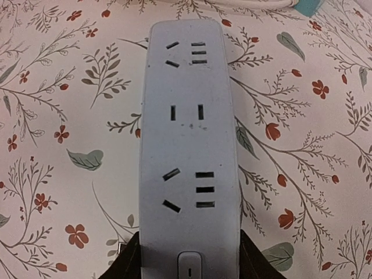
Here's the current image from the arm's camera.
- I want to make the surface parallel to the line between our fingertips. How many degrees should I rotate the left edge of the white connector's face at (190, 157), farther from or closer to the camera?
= turn it closer to the camera by 2°
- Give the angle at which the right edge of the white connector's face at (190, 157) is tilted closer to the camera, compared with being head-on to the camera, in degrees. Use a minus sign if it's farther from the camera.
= 2
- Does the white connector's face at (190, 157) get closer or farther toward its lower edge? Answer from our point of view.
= closer
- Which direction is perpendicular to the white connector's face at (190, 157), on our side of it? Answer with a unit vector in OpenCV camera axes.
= x=-0.05, y=-0.26, z=-0.96
